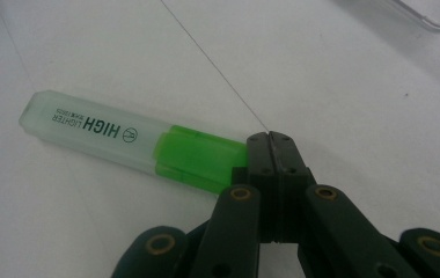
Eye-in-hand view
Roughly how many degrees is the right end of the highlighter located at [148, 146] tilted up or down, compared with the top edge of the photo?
16 deg down.

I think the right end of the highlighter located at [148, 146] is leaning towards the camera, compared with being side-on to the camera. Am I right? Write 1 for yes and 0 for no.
1

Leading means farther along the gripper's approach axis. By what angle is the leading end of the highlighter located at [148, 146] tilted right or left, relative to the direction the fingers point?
73 deg left.

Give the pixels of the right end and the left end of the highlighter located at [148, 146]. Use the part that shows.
[243, 172] and [23, 110]

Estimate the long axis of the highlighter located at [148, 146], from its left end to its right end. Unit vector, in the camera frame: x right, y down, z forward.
(0.92, 0.24, -0.31)

